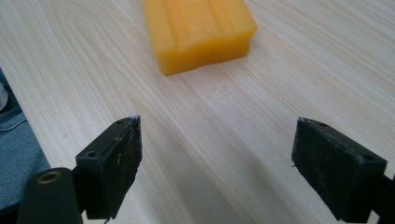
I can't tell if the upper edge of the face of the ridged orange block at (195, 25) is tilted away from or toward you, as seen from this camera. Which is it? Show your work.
Normal (right, down, forward): [0.00, -0.35, -0.94]
Result: Away.
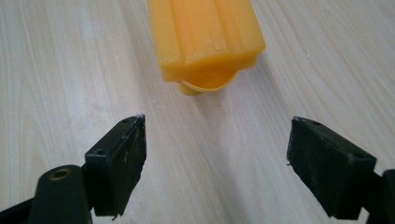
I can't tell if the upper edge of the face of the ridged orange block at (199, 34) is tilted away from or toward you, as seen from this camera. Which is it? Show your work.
Normal (right, down, forward): [0.03, -0.25, -0.97]
Result: Away.
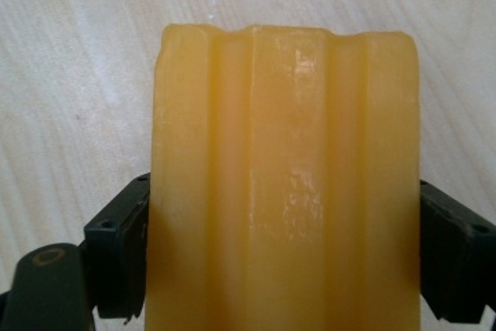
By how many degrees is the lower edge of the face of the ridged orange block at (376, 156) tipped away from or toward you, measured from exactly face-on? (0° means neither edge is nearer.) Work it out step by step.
Normal (right, down, forward): [0.02, -0.05, -1.00]
Result: Toward by 5°.
